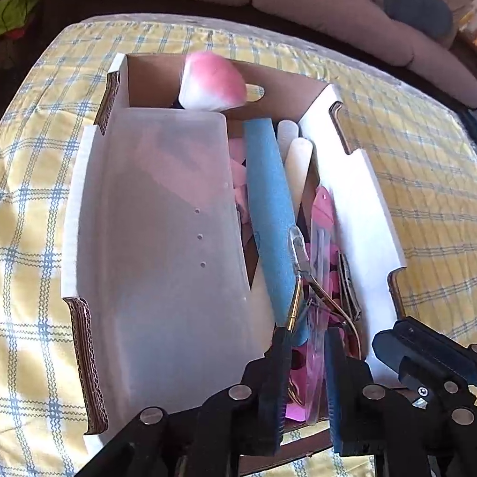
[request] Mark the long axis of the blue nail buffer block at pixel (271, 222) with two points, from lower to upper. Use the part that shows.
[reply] (285, 325) and (259, 118)
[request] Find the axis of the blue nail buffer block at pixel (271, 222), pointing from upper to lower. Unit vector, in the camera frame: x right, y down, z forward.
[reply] (0.08, 0.91, -0.42)
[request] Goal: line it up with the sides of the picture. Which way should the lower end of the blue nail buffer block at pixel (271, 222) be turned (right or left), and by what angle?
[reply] turn it 7° left
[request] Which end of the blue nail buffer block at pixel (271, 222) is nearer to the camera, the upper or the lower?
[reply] the lower end
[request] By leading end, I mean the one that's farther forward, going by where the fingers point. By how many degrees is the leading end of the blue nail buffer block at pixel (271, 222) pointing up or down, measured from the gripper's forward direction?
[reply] 57° up
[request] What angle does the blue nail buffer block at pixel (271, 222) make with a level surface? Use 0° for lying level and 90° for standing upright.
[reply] 0°
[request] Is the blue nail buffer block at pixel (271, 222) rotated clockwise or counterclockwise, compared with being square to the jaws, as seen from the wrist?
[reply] counterclockwise
